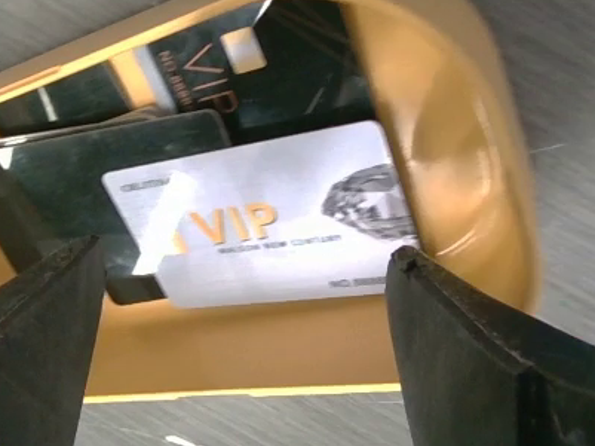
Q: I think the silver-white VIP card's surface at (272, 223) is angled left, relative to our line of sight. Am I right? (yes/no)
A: Yes.
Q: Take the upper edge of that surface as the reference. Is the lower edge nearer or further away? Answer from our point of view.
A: Further away.
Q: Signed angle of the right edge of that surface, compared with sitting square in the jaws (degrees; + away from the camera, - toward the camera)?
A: -18
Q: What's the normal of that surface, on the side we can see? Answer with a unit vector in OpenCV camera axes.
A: [-0.24, 0.56, -0.79]
